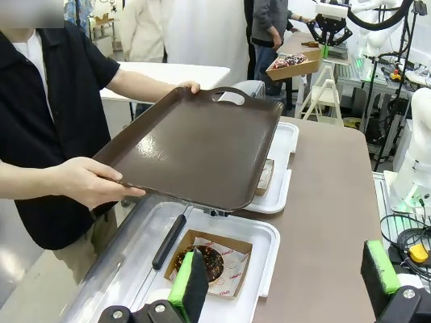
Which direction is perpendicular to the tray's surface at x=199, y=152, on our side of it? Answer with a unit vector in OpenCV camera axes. (0.01, -0.78, -0.62)
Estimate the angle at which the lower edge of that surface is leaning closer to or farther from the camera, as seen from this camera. Closer to the camera by 53 degrees.
